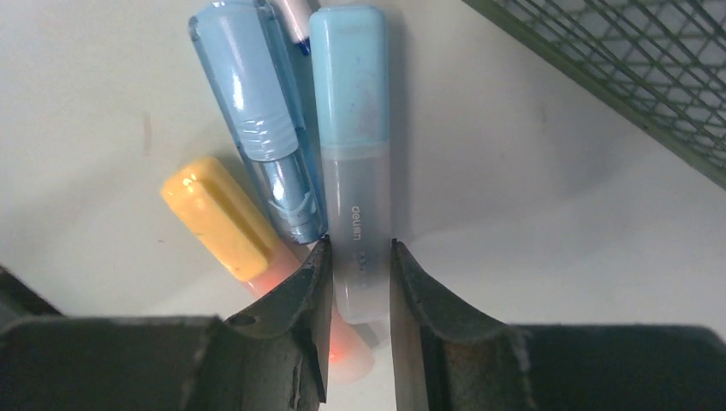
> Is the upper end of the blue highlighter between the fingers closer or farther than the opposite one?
closer
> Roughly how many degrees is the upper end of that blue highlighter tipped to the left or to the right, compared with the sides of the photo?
to the left by 2 degrees
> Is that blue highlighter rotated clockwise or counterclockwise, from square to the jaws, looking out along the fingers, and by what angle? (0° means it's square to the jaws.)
counterclockwise by 2 degrees
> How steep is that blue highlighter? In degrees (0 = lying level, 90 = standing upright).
1 degree
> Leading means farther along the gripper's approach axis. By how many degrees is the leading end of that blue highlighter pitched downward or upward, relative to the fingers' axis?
upward by 64 degrees
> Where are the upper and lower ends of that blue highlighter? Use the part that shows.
[351, 5] and [364, 322]
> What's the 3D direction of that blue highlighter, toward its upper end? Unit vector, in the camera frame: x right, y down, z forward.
[-0.03, -0.90, -0.43]
